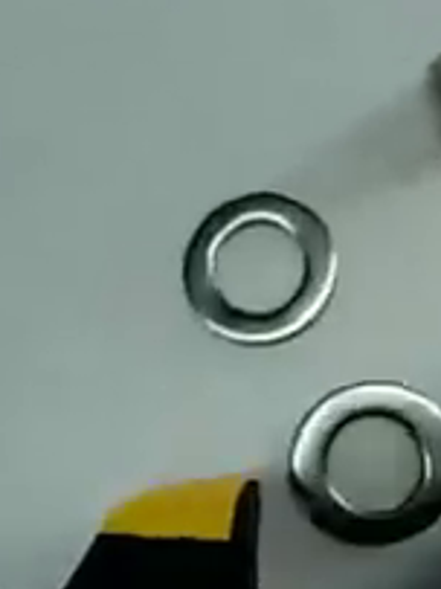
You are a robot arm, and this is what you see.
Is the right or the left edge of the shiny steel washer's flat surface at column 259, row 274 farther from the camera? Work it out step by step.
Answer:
Normal (right, down, forward): (-0.23, -0.22, -0.95)
Result: left
